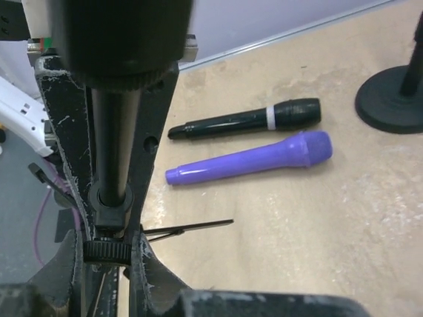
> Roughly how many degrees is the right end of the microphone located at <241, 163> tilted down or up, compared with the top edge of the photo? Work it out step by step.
Ends: right <331, 144>; left <166, 179>
Result: up by 12 degrees
